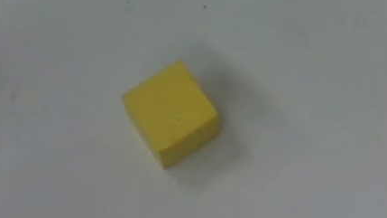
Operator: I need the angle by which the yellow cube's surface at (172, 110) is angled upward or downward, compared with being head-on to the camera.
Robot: upward by 15°
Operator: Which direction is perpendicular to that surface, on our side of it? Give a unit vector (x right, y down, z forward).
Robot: (-0.01, -0.27, -0.96)
